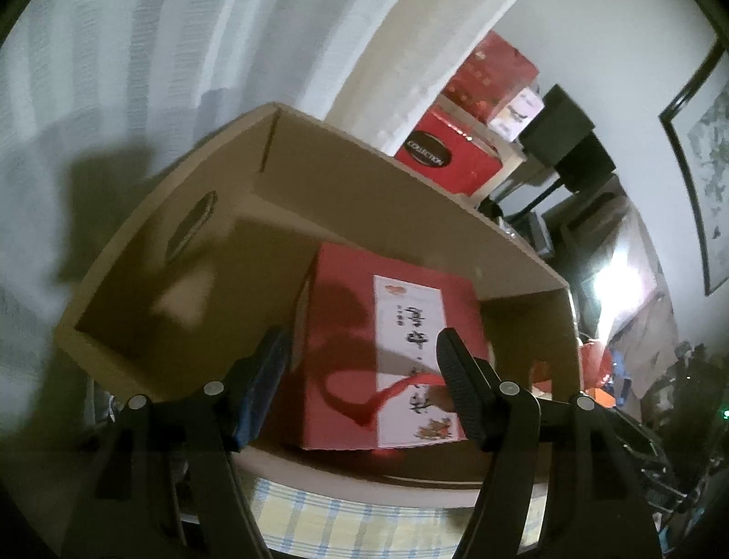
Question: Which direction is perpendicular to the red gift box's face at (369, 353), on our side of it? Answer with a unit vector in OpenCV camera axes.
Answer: x=0.36, y=-0.53, z=-0.77

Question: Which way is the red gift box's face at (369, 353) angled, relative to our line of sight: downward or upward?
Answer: Up

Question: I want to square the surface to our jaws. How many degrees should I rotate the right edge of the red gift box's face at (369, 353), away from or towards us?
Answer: Turn it 20 degrees towards us

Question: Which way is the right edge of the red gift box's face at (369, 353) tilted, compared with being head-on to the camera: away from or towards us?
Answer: Away

